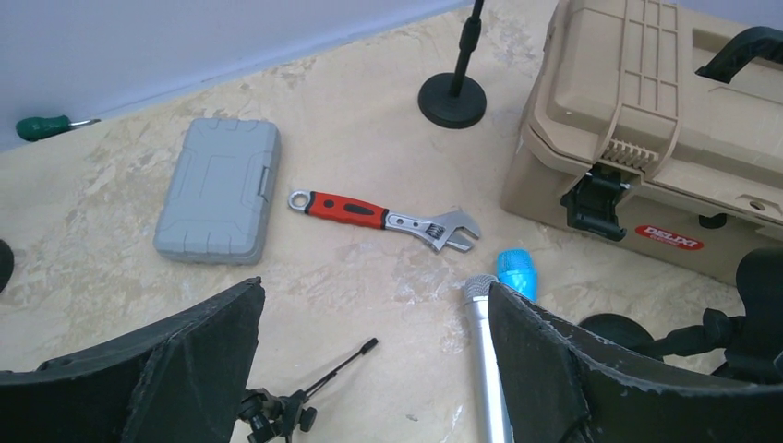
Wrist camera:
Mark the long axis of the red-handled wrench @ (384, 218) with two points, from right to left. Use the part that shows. (478, 239) and (289, 197)
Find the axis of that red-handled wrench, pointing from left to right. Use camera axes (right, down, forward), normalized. [0.98, 0.21, -0.02]
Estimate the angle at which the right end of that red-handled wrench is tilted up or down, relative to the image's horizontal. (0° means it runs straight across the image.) Down by 12 degrees
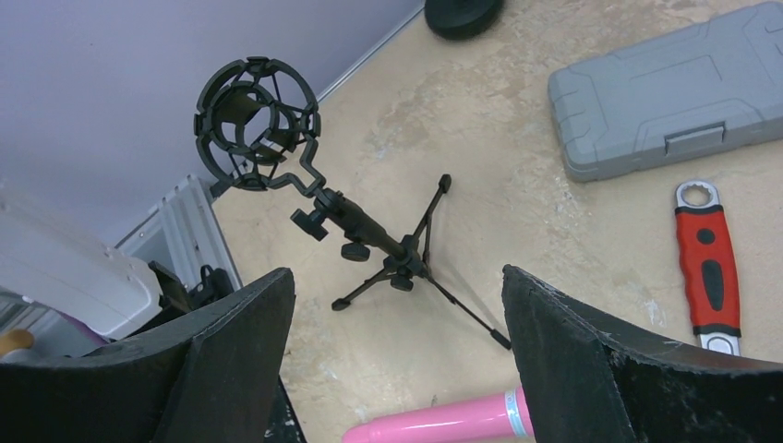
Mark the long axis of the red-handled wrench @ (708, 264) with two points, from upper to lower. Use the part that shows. (696, 180) and (721, 353)
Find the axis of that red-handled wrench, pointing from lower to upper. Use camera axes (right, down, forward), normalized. [0.14, -0.92, 0.36]
